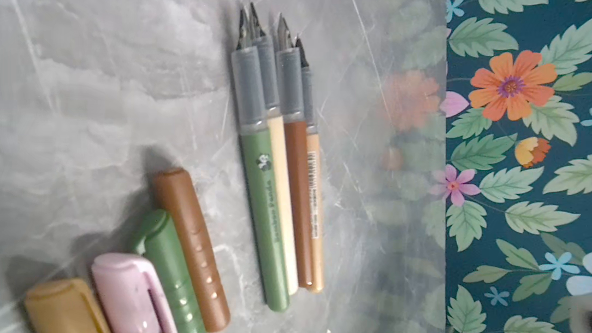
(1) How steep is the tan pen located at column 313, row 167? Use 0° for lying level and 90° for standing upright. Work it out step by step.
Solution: Ends: upper column 305, row 37; lower column 320, row 292
Axis, lower to upper (right, down, forward): x=-0.08, y=-1.00, z=-0.03
Up: x=0.91, y=-0.02, z=-0.42
Result: 2 degrees.
